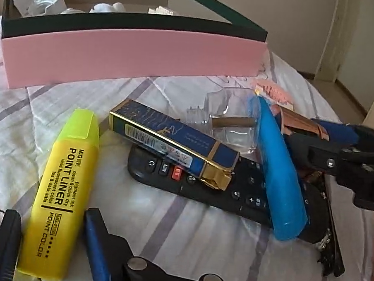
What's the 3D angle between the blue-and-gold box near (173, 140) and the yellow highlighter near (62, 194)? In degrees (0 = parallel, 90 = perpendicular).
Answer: 59 degrees
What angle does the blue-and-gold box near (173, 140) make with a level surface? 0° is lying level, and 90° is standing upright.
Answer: 4 degrees
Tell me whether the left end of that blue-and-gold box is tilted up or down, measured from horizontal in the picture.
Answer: up
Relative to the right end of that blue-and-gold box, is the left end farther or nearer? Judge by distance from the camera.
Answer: farther
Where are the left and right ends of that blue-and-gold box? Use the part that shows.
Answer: (111, 107) and (232, 177)
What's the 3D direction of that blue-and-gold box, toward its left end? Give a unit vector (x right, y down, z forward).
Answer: [-0.87, -0.46, 0.18]
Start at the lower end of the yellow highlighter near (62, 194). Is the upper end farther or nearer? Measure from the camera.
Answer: farther
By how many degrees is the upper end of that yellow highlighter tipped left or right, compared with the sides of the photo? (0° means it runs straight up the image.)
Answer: right by 17 degrees
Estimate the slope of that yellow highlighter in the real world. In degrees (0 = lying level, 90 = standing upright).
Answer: 5 degrees
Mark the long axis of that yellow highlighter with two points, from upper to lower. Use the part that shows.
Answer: (86, 109) and (36, 278)
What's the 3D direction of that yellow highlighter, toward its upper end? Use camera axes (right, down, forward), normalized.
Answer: [-0.07, -0.74, 0.67]
